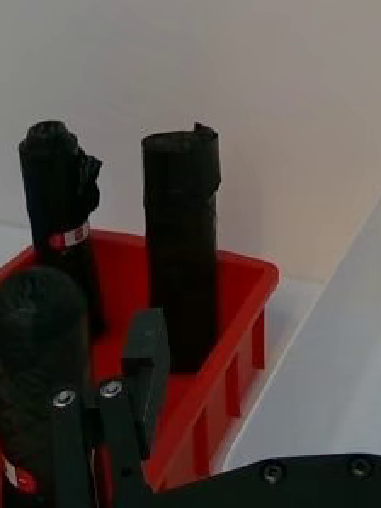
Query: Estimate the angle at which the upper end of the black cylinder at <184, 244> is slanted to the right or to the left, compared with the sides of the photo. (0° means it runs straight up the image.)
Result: 3 degrees to the left
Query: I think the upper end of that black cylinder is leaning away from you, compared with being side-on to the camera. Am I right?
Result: No
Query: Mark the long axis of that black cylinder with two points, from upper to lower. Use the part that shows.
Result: <178, 125> and <190, 371>
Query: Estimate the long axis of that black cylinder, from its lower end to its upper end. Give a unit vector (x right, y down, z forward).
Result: x=-0.05, y=-0.87, z=-0.48
